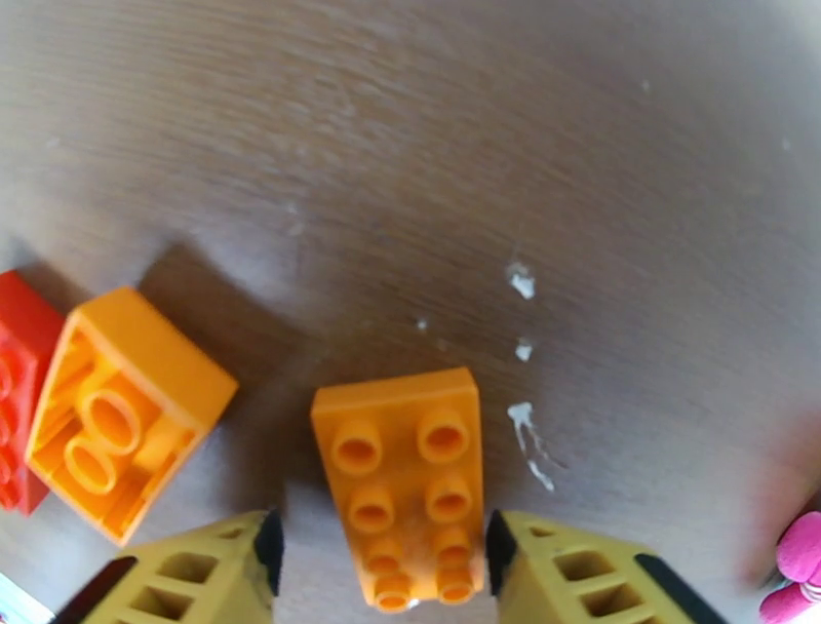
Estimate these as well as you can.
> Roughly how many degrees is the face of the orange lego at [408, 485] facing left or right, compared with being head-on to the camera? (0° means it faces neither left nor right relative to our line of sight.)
right by 3 deg
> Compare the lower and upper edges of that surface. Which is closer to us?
upper
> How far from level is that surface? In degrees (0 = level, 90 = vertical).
3 deg
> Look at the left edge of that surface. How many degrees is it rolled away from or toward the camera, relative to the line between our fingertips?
toward by 1 deg
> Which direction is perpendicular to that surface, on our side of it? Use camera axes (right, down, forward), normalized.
(0.05, 0.25, -0.97)
